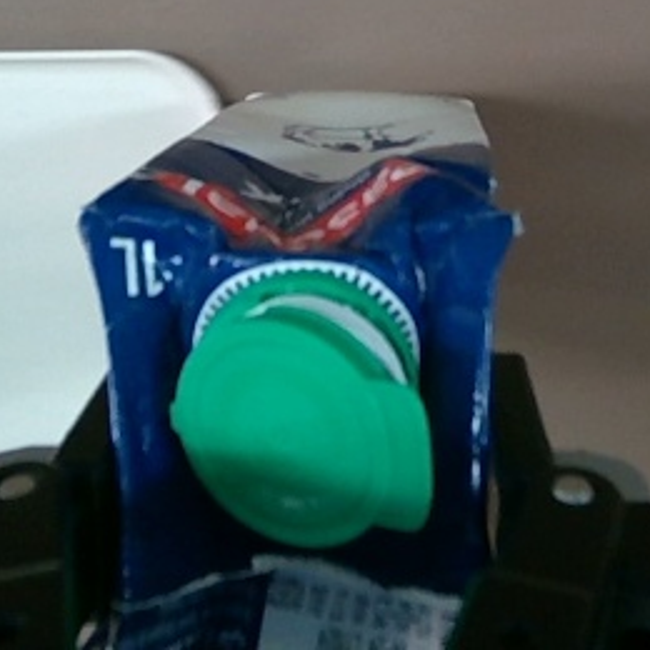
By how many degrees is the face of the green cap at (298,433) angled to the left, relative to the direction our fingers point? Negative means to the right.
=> 12
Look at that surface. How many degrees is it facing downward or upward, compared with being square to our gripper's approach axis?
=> Down by 1°
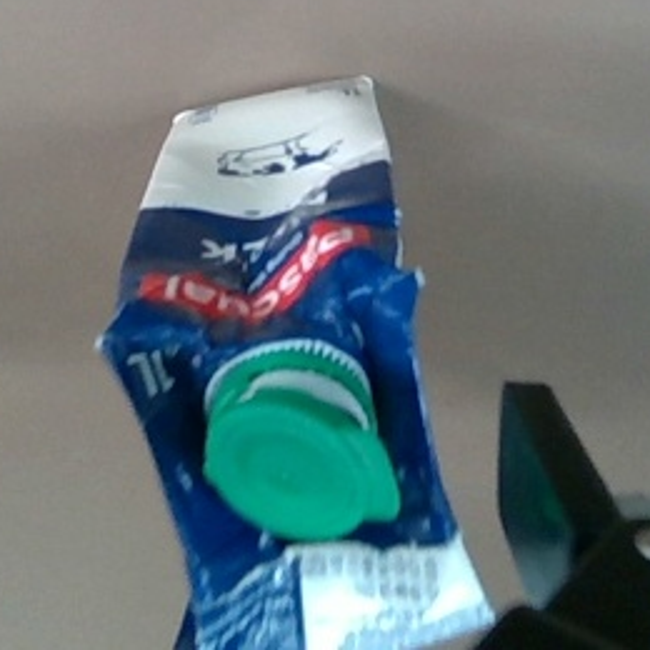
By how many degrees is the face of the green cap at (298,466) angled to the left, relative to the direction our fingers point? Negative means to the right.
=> 14
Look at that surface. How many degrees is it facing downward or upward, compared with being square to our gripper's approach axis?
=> Down by 11°
